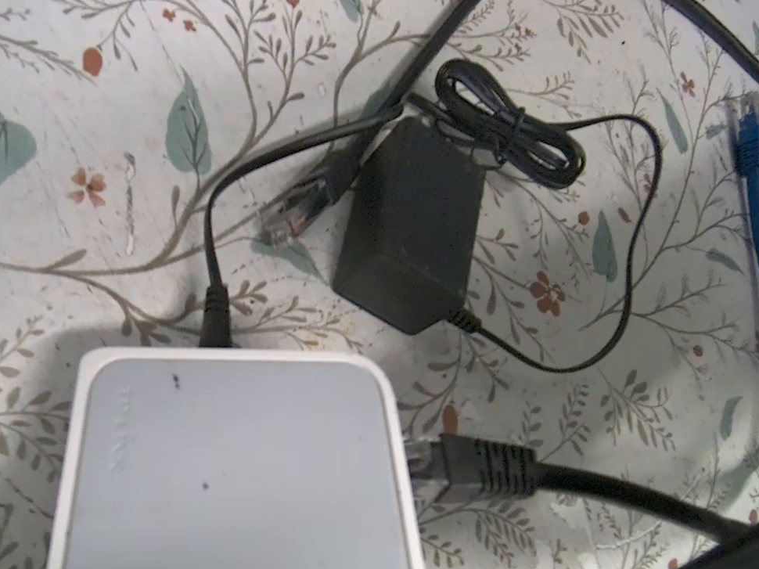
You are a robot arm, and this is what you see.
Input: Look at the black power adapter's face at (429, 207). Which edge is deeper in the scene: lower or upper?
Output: upper
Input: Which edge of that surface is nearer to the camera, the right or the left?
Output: left
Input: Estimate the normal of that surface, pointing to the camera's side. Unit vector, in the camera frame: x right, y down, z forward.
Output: x=0.60, y=-0.41, z=-0.69
